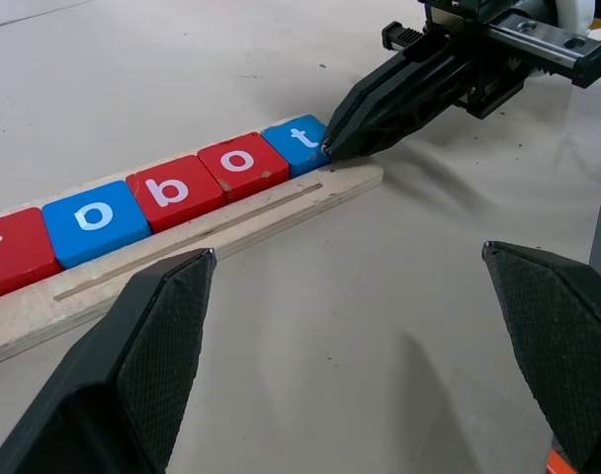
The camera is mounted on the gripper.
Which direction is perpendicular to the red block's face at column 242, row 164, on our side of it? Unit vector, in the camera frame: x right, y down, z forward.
x=0.03, y=-0.66, z=-0.75
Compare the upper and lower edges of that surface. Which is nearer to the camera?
the lower edge
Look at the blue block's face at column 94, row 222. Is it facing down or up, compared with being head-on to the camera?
up
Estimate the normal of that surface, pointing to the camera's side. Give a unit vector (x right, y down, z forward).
x=0.03, y=-0.65, z=-0.76
